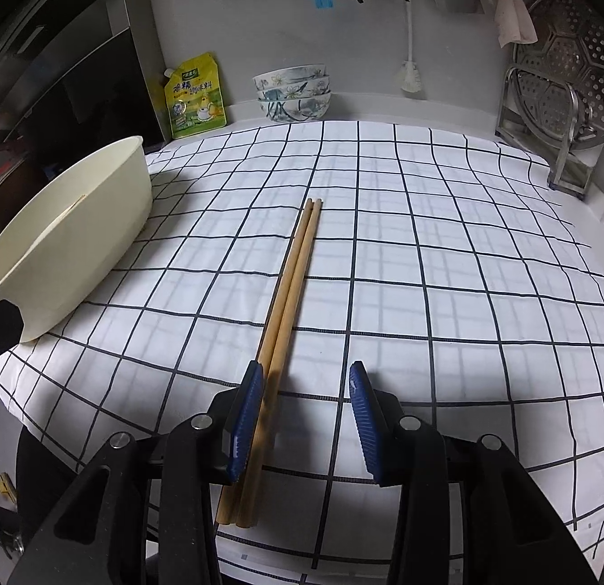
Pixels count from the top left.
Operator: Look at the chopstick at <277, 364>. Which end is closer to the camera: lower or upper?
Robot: Lower
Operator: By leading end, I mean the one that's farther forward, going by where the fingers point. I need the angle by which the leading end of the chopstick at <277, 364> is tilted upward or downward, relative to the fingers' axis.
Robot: 39° up
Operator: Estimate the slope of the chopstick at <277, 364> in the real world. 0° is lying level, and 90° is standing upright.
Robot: 0°
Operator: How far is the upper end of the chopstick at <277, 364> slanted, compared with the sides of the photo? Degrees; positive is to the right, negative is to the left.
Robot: 13
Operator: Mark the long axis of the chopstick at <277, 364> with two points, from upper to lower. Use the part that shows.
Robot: <318, 198> and <241, 527>
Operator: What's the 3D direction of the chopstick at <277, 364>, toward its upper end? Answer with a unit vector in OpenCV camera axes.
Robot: [0.17, -0.77, 0.62]
